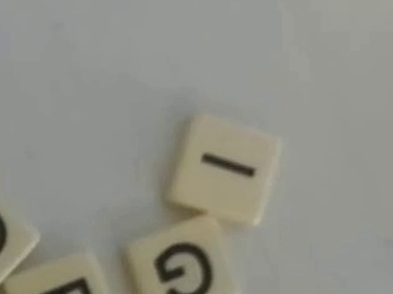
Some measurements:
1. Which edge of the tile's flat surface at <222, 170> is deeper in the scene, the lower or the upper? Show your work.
Normal (right, down, forward): (0.40, -0.22, -0.89)
Result: The upper edge.
